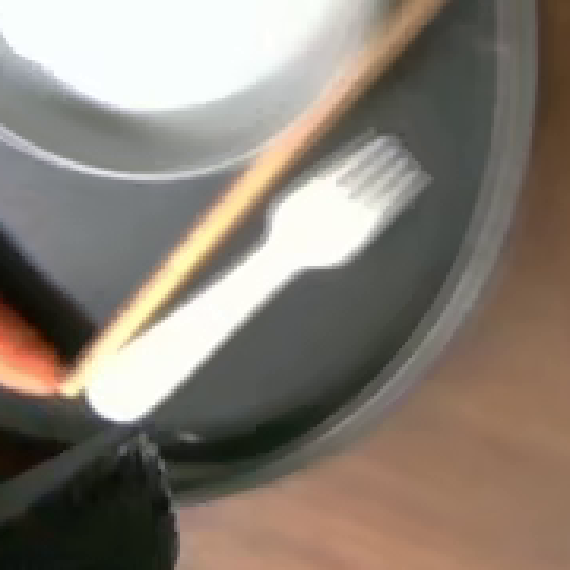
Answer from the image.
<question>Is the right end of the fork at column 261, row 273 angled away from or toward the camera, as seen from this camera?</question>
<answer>Toward.</answer>
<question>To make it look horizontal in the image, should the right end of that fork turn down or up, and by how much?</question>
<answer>Turn it 40 degrees down.</answer>
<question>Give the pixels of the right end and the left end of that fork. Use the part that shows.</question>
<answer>column 408, row 152 and column 96, row 410</answer>
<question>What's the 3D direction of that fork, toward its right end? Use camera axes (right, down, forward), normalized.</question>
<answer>x=0.63, y=-0.53, z=-0.56</answer>
